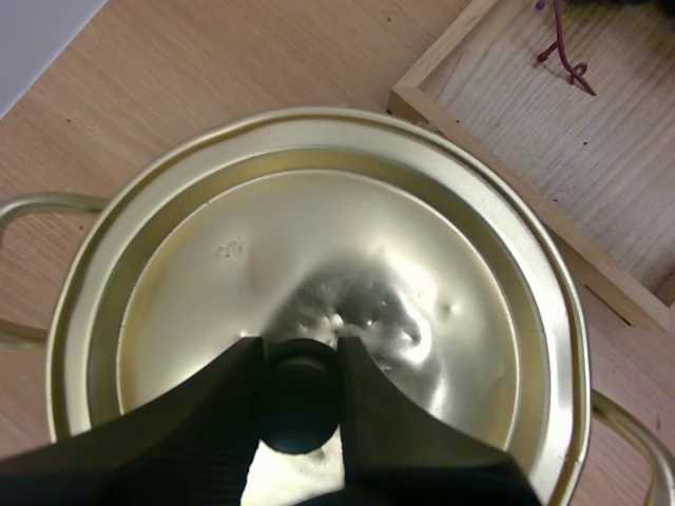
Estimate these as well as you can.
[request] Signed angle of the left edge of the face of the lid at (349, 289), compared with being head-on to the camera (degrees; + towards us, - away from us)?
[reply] -5
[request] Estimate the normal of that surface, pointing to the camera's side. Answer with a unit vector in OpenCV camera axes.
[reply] (-0.12, -0.02, -0.99)
